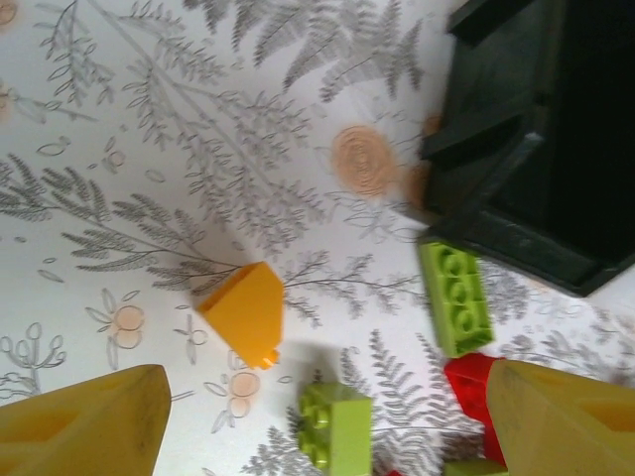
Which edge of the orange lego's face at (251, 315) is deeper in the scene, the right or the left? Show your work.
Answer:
Normal (right, down, forward): x=0.37, y=-0.11, z=-0.92
Result: the right edge
